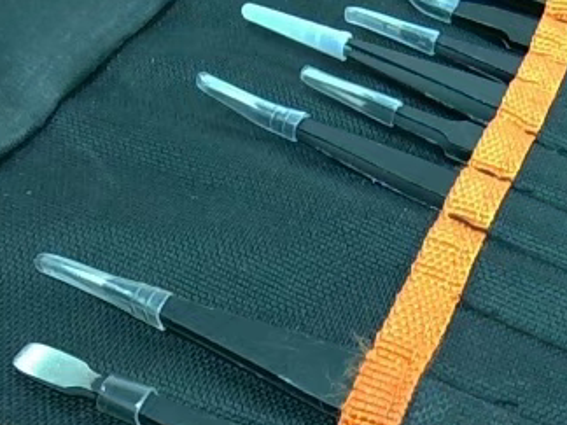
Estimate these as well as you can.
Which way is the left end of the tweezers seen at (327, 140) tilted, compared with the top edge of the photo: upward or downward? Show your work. Ends: left (196, 84); right (449, 191)
Result: up
